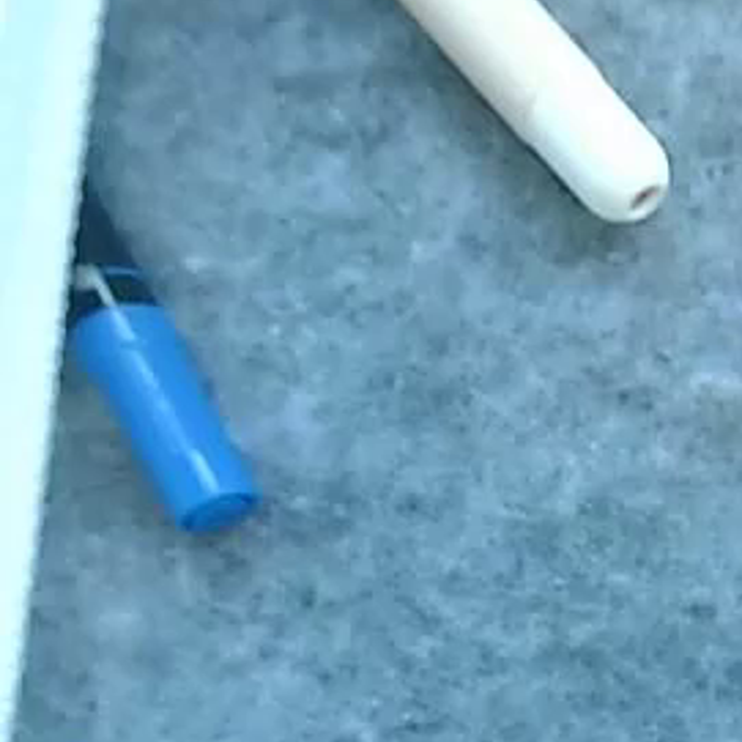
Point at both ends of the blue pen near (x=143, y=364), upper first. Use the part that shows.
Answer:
(x=61, y=185) and (x=220, y=529)
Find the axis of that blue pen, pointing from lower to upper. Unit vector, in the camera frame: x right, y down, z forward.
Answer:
x=-0.37, y=-0.85, z=0.38
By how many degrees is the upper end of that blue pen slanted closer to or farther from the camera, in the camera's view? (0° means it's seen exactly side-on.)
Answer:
Farther by 26°.
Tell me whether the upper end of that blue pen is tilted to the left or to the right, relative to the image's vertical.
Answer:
Left.
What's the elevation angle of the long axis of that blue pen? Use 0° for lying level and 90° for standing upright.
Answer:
3°.
